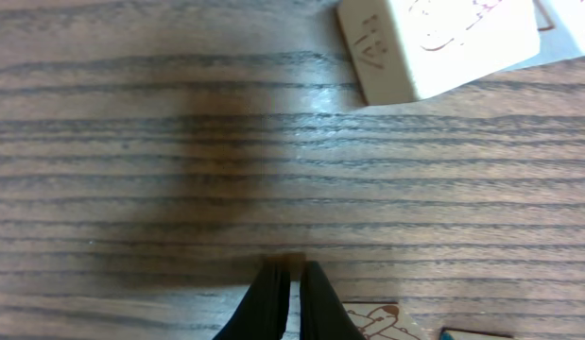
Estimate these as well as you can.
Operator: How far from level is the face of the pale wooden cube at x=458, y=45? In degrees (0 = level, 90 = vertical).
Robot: 2 degrees
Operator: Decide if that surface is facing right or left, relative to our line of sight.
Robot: Right
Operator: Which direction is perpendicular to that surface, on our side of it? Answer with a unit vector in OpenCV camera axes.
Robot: [0.13, 0.19, -0.97]
